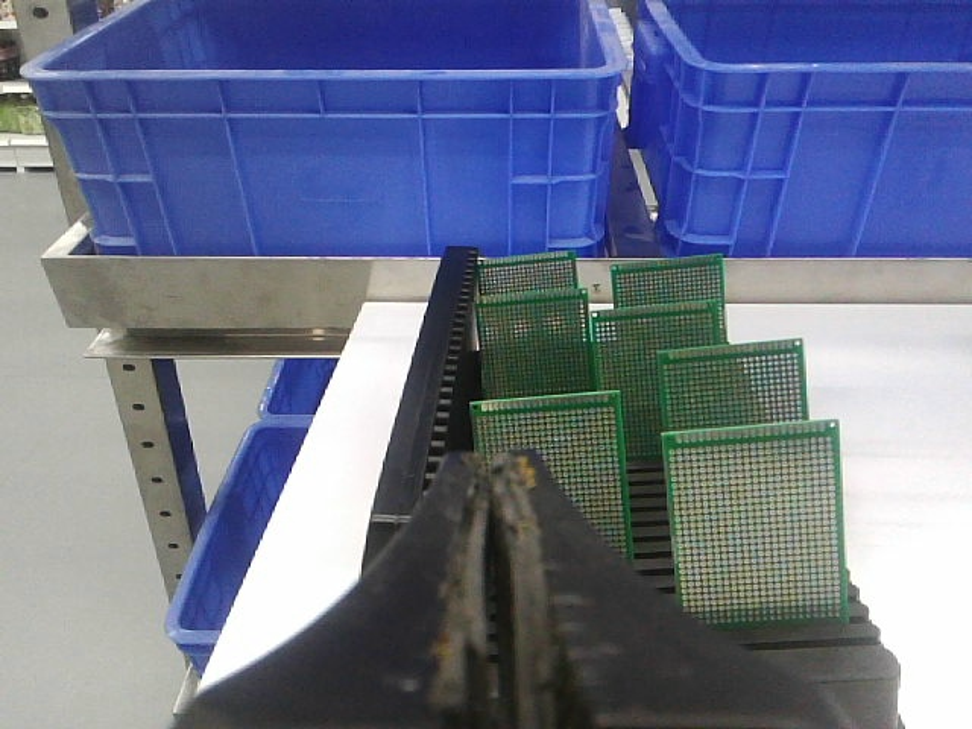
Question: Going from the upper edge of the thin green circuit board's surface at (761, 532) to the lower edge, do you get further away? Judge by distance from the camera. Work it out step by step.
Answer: Normal (right, down, forward): [-0.08, 0.26, -0.96]
Result: Yes

